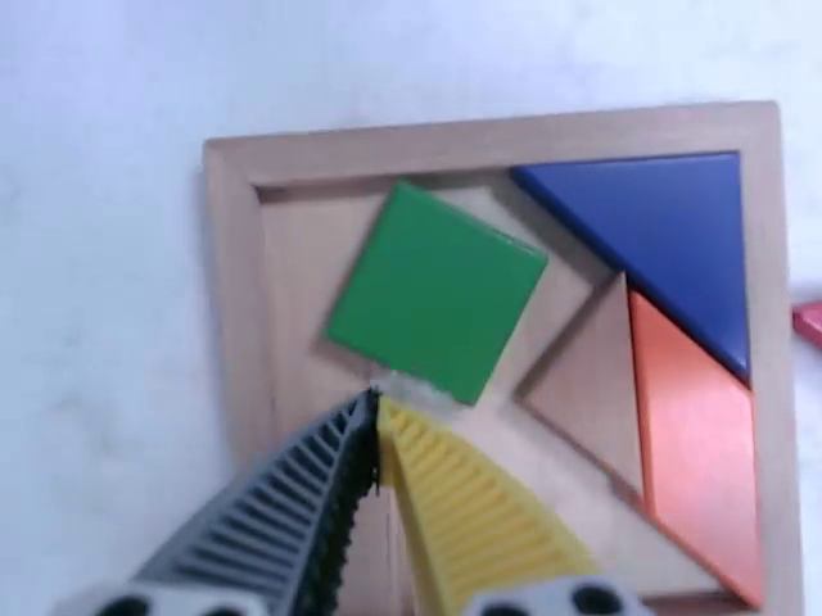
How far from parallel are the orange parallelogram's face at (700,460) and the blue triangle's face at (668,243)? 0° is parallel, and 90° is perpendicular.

4 deg

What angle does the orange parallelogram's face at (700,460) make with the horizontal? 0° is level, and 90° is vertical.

4 deg

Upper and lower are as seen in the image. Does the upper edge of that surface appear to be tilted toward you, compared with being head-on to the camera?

yes

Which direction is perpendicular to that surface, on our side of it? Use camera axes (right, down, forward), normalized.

x=0.06, y=0.10, z=-0.99

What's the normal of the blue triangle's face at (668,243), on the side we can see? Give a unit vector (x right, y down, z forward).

x=-0.01, y=0.08, z=-1.00

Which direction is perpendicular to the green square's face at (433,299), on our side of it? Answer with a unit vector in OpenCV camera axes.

x=0.00, y=0.07, z=-1.00

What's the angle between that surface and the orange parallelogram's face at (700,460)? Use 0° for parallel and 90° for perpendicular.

4 deg

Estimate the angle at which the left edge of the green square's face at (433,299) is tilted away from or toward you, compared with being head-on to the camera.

2 deg toward

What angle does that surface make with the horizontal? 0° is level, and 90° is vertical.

3 deg

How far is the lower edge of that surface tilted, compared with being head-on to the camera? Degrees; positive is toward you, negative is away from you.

-3

